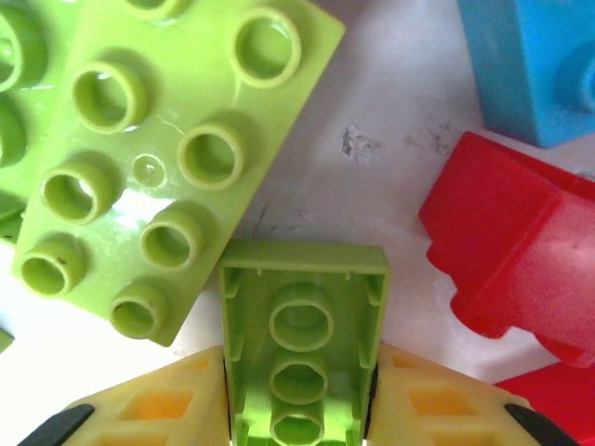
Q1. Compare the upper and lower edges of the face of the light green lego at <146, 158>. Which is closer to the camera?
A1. upper

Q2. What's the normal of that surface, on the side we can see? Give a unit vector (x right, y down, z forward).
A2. (-0.06, 0.41, -0.91)

